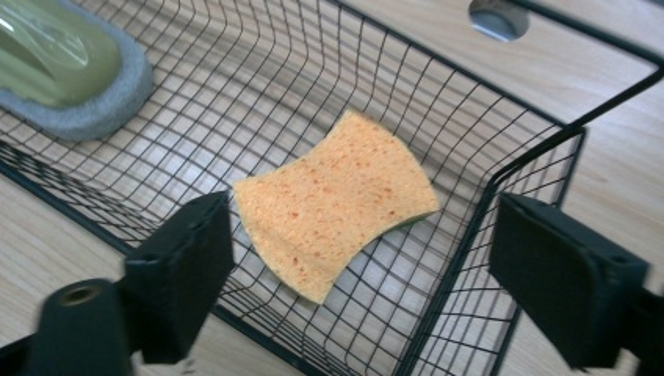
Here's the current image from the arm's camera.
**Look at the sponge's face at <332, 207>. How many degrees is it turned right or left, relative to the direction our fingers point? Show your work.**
Normal (right, down, forward): [0.06, -0.33, -0.94]
Fingers: [-0.01, -0.31, 0.95]
Result: right by 4°

